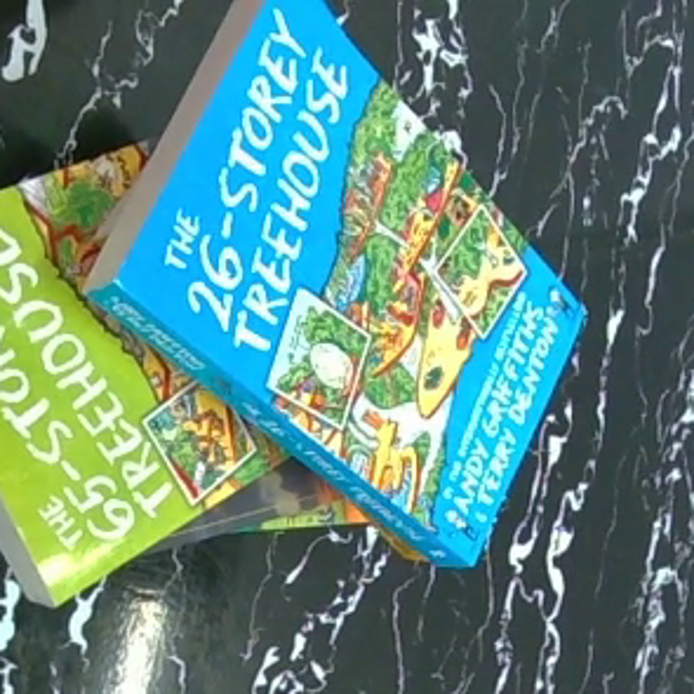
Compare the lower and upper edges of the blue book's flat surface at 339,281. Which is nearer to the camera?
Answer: The lower edge
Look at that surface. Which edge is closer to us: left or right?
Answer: The left edge
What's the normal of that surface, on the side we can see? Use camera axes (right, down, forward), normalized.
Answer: x=0.67, y=-0.07, z=-0.74
